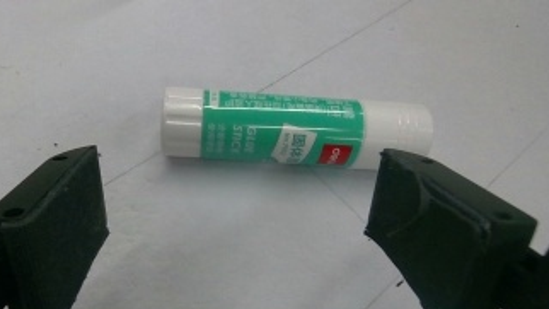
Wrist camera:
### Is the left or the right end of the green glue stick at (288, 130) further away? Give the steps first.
Ends: right (432, 138); left (161, 123)
Axis, left to right (right, down, forward): (0.98, 0.06, 0.19)
Result: Right

